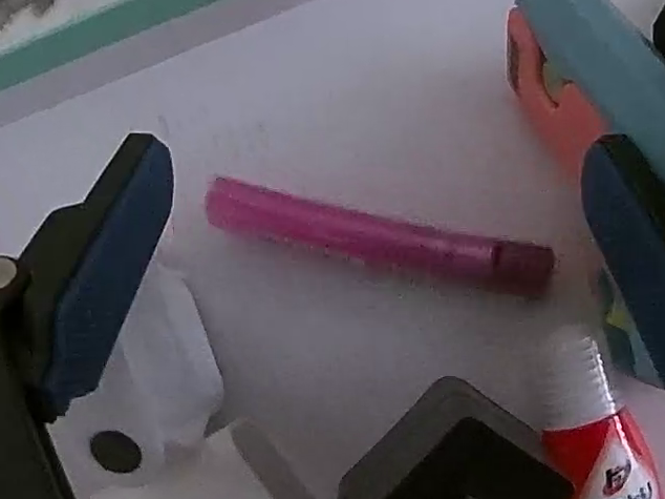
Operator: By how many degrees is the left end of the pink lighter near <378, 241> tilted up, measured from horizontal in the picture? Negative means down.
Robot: 13
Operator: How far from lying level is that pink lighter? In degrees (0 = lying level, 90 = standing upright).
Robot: 1 degree.
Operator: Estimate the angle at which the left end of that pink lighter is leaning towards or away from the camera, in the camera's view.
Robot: 2 degrees away.
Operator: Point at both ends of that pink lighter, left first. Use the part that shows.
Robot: <207, 195> and <552, 274>
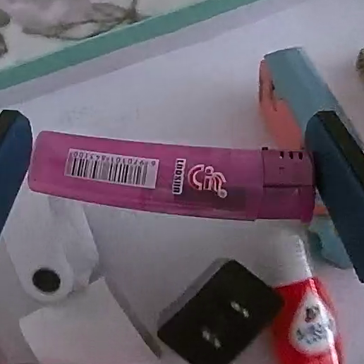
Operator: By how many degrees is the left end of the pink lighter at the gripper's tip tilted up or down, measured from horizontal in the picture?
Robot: 5 degrees up.
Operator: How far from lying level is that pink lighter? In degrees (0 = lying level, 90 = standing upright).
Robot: 6 degrees.
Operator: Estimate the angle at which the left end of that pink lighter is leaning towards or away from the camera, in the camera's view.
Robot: 11 degrees away.
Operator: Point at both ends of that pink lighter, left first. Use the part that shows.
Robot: <30, 160> and <315, 187>
